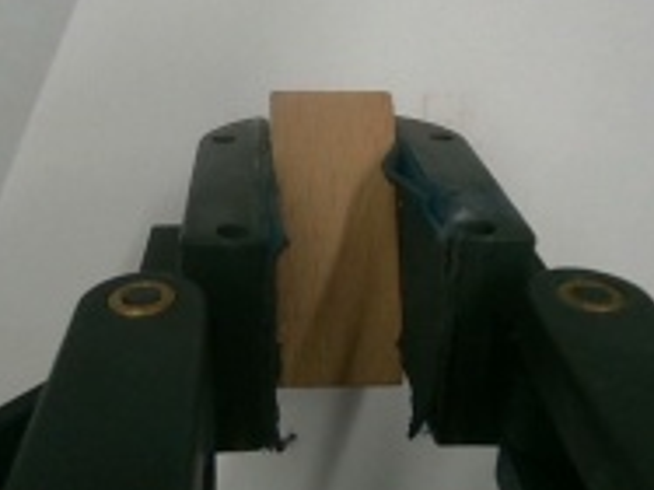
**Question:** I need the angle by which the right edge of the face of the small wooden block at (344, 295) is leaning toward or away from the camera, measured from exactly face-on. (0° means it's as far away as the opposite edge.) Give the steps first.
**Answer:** Normal (right, down, forward): (0.09, 0.03, -1.00)
Result: Away from the camera by 6 degrees.

